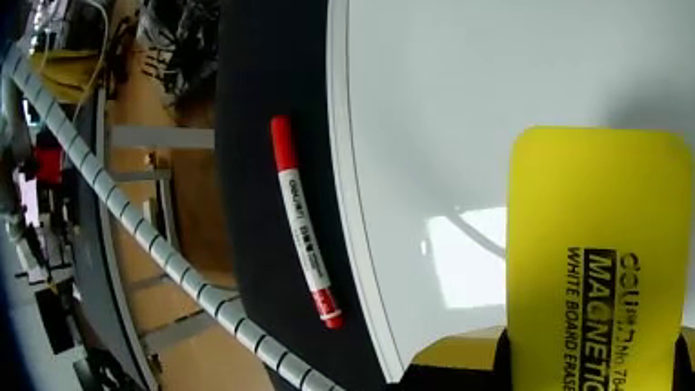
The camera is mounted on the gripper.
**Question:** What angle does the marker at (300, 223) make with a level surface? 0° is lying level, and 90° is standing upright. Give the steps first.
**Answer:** Ends: lower (335, 328); upper (280, 115)
Axis, upper to lower (right, down, forward): x=0.25, y=0.96, z=-0.12
Up: x=-0.62, y=0.10, z=-0.78
Result: 1°

